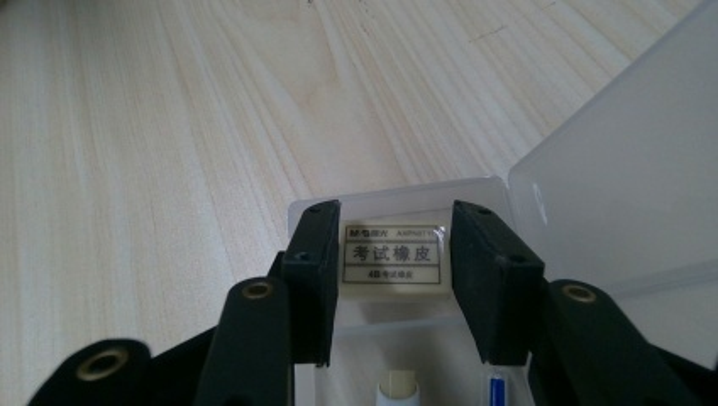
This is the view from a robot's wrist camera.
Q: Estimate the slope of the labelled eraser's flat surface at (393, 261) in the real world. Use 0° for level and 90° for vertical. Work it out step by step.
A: Normal (right, down, forward): (-0.05, -0.28, -0.96)
Up: (-0.11, -0.37, -0.92)
Result: 7 degrees.
